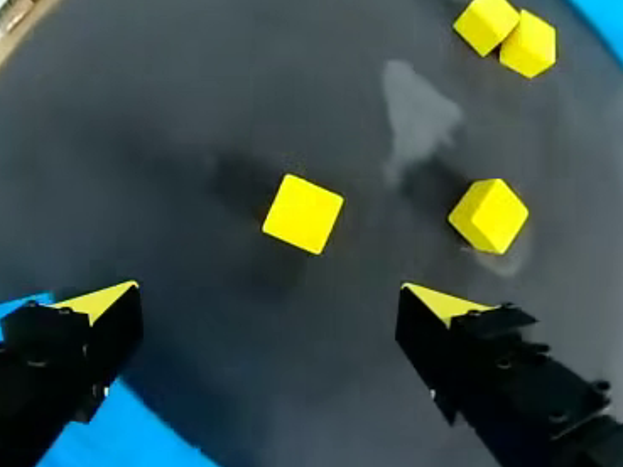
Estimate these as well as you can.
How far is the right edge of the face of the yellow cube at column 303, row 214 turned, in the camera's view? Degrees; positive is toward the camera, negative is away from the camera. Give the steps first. Normal (right, down, forward): (0.10, 0.05, -0.99)
Result: -5
